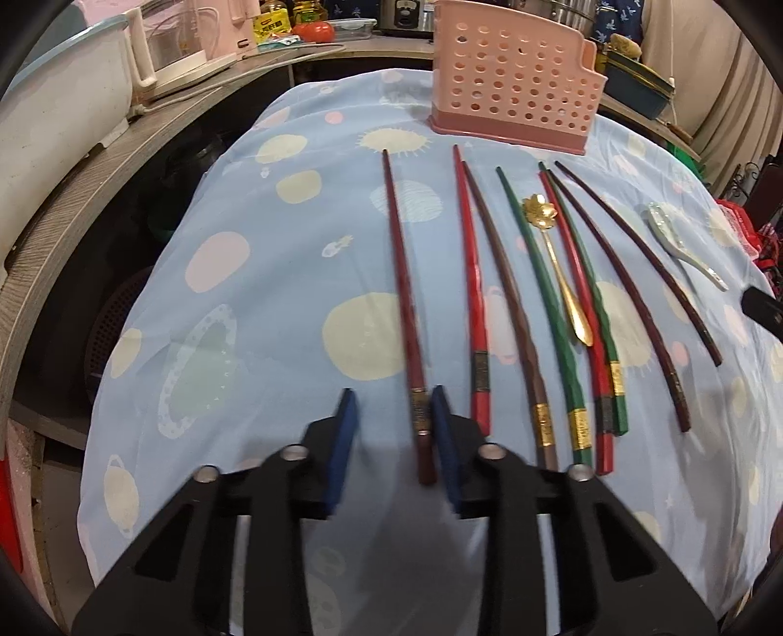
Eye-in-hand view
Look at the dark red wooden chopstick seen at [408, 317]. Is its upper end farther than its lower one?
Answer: yes
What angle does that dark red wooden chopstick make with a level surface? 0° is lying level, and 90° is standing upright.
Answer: 1°
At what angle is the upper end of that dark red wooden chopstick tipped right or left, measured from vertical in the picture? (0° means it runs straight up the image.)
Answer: left by 7°
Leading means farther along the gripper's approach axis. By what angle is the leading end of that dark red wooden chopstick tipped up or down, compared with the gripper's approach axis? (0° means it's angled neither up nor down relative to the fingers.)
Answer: up by 44°
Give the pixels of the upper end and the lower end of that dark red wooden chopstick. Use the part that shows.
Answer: [384, 149] and [427, 486]
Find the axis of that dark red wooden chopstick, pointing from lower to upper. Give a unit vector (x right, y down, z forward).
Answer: x=-0.08, y=-0.86, z=0.50
